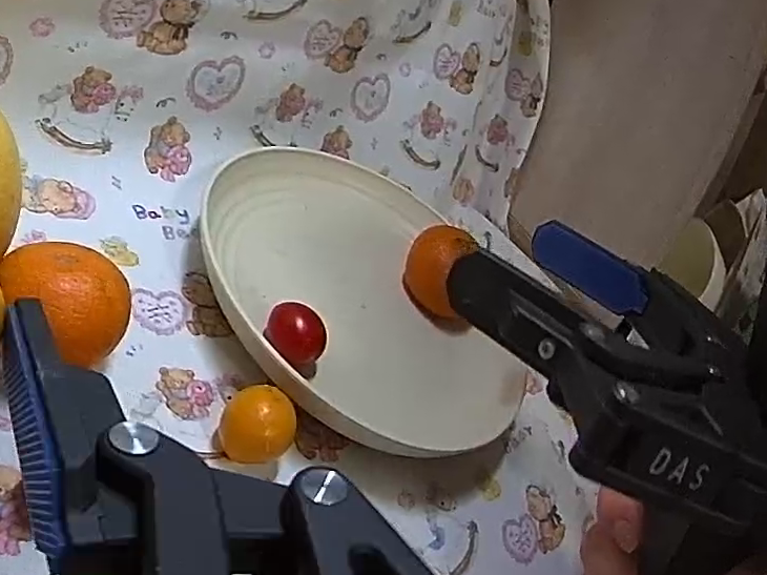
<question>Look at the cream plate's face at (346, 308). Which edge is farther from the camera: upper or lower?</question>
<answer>upper</answer>
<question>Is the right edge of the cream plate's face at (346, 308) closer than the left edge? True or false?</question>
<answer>false</answer>
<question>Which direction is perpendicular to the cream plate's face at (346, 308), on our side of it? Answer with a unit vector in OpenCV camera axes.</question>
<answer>(0.54, -0.67, -0.52)</answer>
